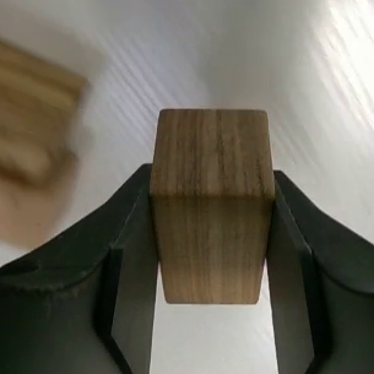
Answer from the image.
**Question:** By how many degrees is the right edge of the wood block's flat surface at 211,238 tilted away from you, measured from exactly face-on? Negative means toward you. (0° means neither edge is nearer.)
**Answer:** 0

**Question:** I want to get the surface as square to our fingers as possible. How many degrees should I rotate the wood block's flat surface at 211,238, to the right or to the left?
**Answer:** 0 deg

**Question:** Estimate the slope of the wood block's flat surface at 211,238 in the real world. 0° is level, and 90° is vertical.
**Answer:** 21 deg

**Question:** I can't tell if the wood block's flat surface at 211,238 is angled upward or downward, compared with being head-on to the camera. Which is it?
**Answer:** Downward

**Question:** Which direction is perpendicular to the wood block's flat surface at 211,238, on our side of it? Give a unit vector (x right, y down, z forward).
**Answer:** x=-0.03, y=0.80, z=-0.60

